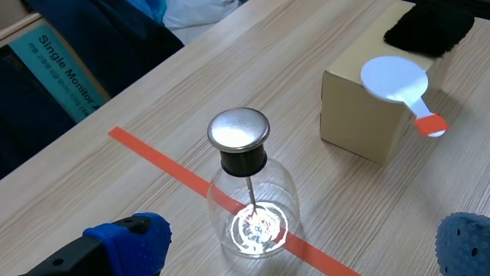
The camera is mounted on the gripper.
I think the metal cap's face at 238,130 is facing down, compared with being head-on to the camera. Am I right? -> No
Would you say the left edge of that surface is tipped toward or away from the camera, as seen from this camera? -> Away
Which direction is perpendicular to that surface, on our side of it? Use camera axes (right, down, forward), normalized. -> (-0.13, -0.70, -0.70)
